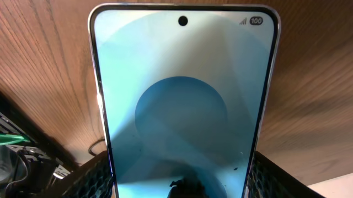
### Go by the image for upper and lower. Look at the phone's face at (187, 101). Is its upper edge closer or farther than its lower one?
Closer

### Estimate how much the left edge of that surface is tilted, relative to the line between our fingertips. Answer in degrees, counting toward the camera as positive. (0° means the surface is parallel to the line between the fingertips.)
-1

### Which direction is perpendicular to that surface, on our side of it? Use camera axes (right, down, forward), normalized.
[-0.03, 0.34, -0.94]

